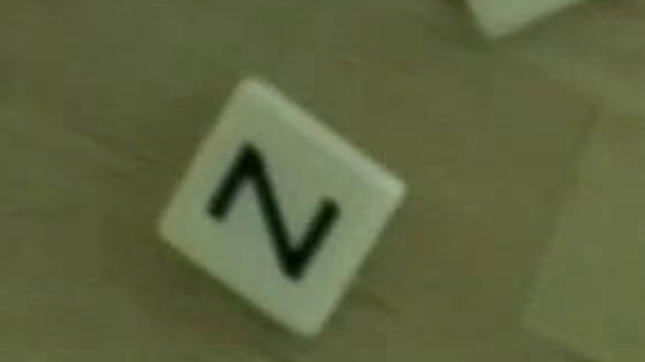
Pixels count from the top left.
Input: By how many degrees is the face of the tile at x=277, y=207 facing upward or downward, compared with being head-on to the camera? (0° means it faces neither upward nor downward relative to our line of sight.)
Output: Down by 2°.
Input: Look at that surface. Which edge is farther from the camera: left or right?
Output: Left.
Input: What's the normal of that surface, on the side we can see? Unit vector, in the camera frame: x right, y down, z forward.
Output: (-0.30, 0.01, -0.95)
